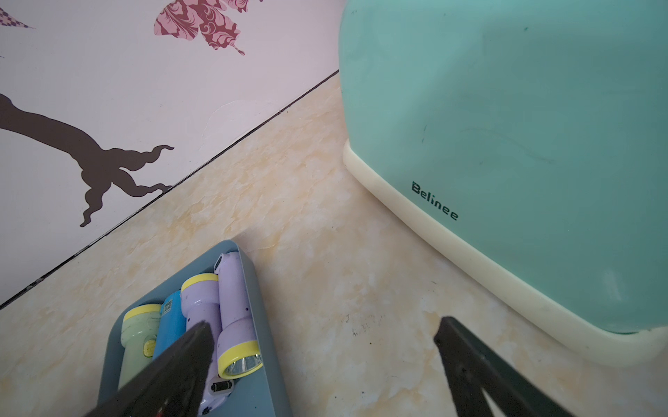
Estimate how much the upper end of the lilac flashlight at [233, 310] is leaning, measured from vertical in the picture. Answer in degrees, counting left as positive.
5
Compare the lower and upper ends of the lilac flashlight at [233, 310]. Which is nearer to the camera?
the lower end
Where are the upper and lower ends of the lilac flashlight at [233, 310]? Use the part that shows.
[227, 252] and [239, 378]
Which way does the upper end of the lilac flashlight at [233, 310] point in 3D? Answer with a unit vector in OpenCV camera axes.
(-0.40, -0.60, 0.69)
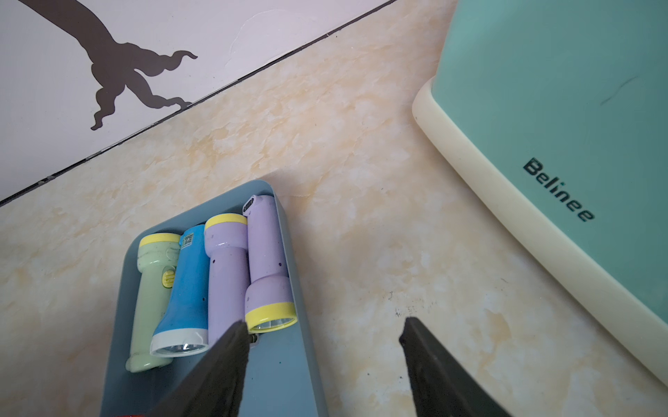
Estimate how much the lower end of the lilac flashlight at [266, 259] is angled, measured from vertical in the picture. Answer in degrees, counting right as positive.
5
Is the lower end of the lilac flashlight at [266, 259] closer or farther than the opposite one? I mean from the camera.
closer
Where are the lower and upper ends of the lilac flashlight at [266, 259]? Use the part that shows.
[272, 331] and [260, 194]
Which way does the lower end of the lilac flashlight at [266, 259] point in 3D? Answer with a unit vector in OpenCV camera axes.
(0.26, 0.79, -0.56)
